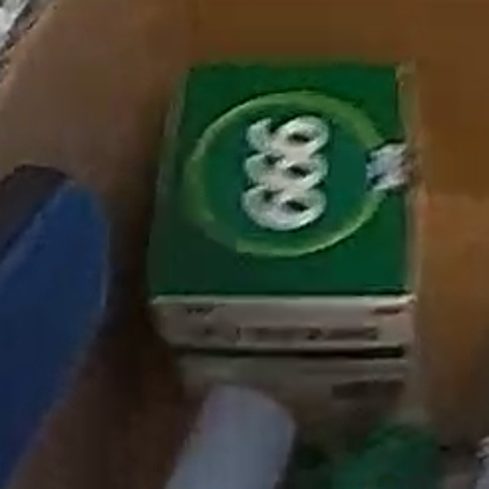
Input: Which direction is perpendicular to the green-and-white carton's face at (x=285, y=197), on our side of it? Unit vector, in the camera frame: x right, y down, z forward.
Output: x=-0.13, y=-0.52, z=-0.85
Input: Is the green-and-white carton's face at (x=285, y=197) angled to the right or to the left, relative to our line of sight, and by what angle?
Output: 7 deg to the left
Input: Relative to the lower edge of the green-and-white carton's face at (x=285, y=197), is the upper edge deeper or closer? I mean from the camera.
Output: deeper
